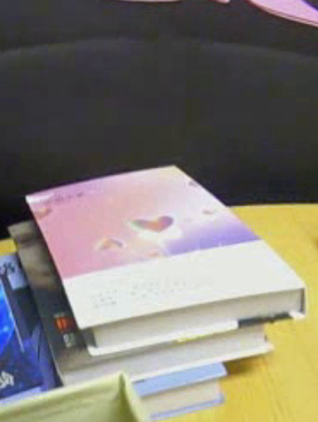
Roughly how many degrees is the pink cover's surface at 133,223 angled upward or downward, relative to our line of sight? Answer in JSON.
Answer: {"direction": "up", "degrees": 61}
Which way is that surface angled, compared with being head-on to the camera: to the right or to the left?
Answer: left
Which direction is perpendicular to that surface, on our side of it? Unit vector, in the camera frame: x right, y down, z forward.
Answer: (-0.17, -0.87, -0.46)
